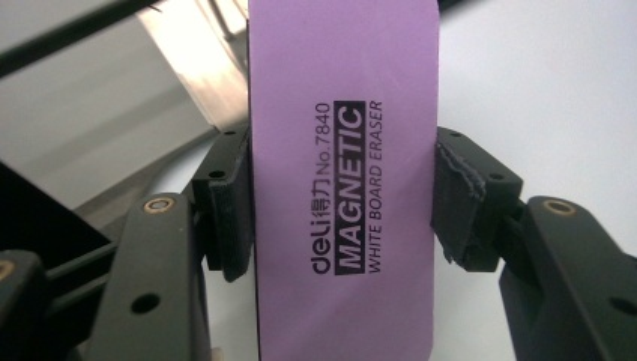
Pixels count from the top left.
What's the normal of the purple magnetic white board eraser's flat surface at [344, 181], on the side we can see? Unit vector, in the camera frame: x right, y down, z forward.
(0.11, 0.11, -0.99)
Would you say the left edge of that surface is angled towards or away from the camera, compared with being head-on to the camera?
towards
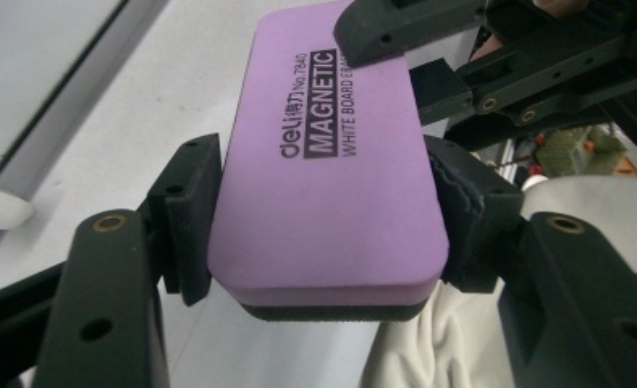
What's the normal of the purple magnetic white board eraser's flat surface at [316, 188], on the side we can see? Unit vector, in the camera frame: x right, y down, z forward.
(-0.10, -0.50, -0.86)
